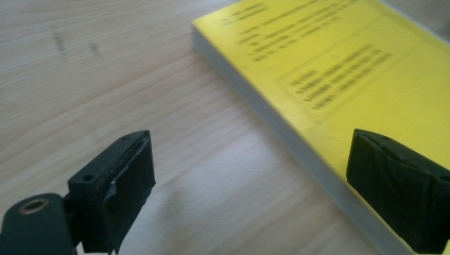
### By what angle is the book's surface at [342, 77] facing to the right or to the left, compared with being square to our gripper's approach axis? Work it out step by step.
Normal (right, down, forward): x=0.05, y=-0.44, z=-0.89
Fingers: x=0.00, y=-0.30, z=0.95
Result: right by 4°

